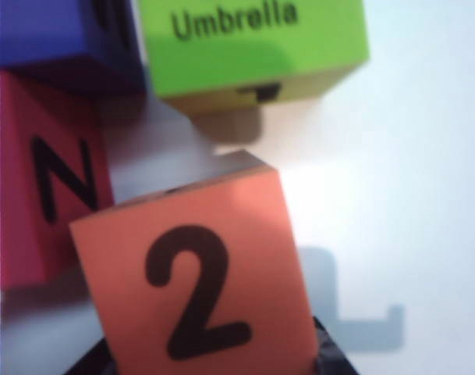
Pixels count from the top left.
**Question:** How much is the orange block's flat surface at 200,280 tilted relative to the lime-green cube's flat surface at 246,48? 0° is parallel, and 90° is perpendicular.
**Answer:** 1°

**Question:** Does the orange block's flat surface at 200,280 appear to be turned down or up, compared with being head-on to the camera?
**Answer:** down

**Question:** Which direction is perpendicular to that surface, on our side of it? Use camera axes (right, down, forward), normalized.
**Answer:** (-0.01, 0.11, -0.99)

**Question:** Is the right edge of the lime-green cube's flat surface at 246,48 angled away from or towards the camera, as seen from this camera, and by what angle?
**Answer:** away by 2°

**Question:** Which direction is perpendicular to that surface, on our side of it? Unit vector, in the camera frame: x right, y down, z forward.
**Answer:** (0.00, 0.10, -0.99)

